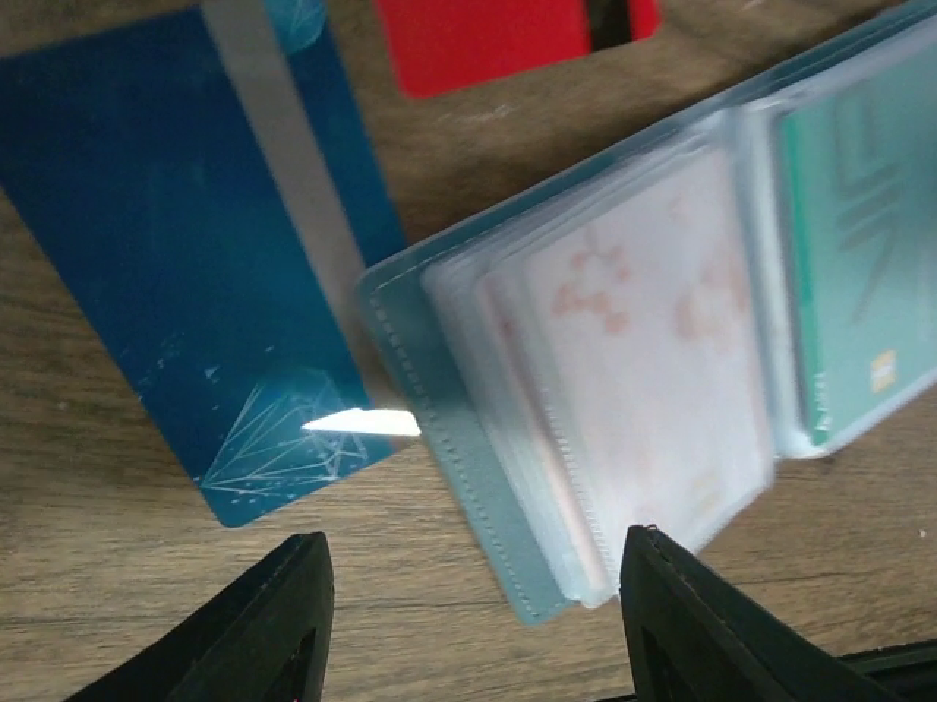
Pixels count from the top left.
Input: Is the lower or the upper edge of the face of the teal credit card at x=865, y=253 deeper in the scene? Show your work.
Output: Normal (right, down, forward): [0.37, 0.29, -0.88]
Result: the lower edge
